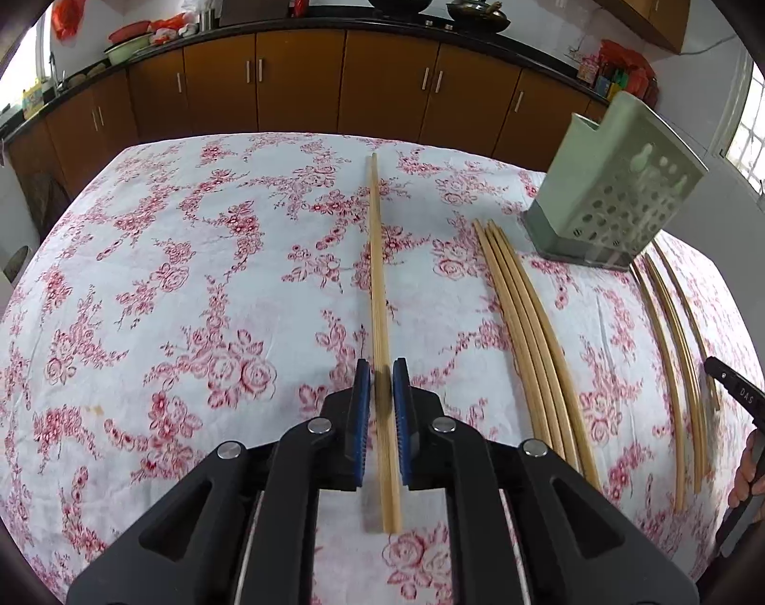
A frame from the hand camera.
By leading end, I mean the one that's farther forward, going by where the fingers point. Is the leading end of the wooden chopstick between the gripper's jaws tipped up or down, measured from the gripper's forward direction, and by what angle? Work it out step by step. Ends: upper (371, 153); lower (391, 533)
Axis, lower to upper (right, down, forward): [-0.05, -0.82, 0.57]
Fingers: [-0.01, -0.29, 0.96]
Result: Up by 39 deg.
